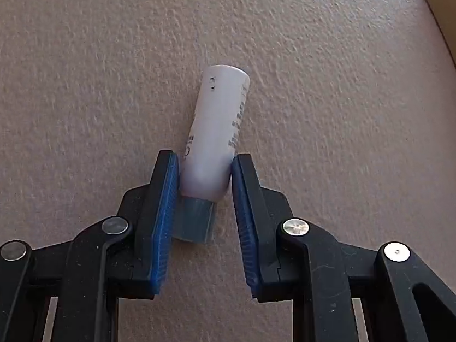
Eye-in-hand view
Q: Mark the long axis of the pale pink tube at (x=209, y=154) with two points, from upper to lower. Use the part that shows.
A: (x=230, y=65) and (x=186, y=241)
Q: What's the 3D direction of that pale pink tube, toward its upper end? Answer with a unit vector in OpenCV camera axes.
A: x=0.21, y=-0.94, z=0.26
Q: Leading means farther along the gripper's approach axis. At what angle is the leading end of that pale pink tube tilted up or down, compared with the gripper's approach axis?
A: 44° up
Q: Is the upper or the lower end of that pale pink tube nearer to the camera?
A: lower
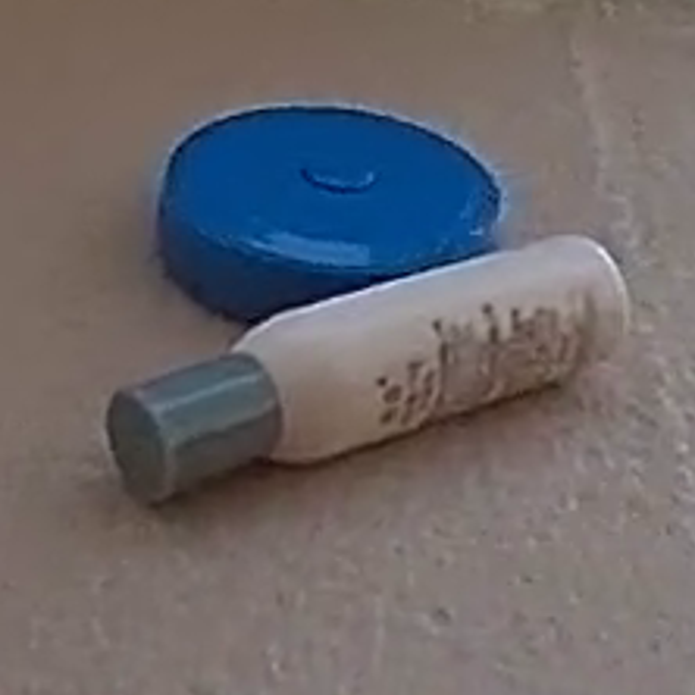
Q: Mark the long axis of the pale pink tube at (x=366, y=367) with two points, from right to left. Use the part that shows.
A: (x=623, y=292) and (x=113, y=454)
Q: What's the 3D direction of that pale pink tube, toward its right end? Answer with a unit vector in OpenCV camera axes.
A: x=0.84, y=-0.26, z=0.47
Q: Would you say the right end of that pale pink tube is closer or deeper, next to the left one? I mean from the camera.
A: deeper
